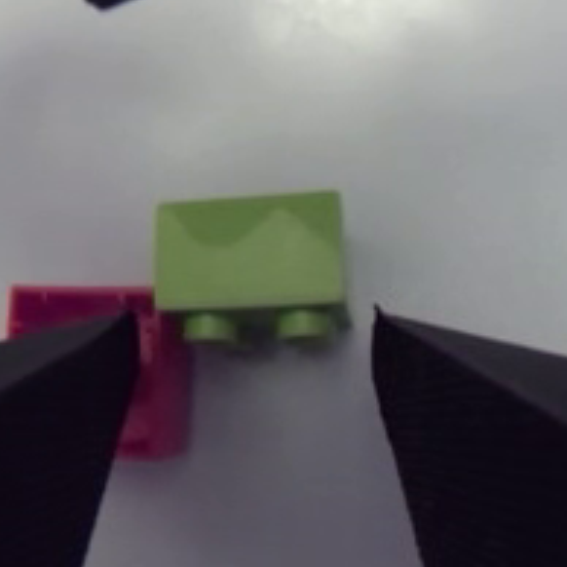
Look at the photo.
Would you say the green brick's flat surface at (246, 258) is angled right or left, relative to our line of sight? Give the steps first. Normal (right, down, forward): [-0.15, -0.16, -0.97]
Result: left
